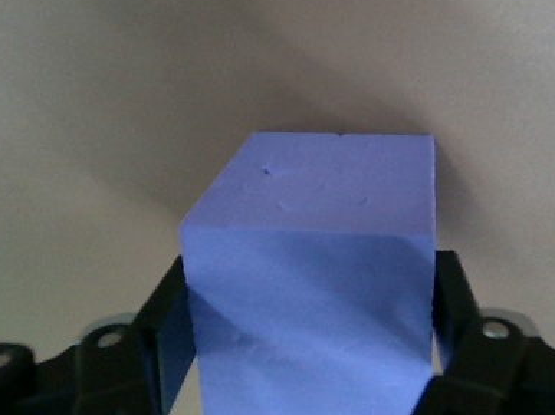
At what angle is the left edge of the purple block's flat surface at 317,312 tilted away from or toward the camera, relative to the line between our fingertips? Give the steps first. Normal (right, down, forward): (-0.21, 0.46, -0.86)
Line between the fingertips: (0.99, 0.00, -0.13)
Result: away from the camera by 6°
